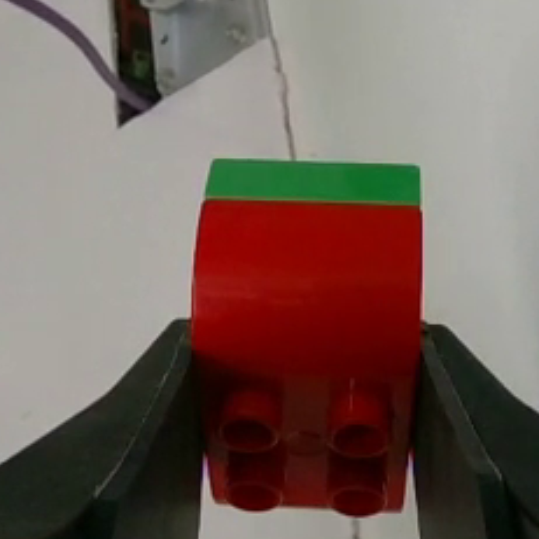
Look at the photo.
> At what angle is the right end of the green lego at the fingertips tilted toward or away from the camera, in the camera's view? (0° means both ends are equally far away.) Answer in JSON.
{"direction": "toward", "degrees": 2}
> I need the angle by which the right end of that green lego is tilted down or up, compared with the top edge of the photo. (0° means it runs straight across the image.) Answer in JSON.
{"direction": "down", "degrees": 2}
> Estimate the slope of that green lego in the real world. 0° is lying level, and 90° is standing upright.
35°
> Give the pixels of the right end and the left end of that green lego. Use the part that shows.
x=419, y=185 and x=206, y=178
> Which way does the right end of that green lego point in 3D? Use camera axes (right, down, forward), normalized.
[1.00, 0.04, -0.08]
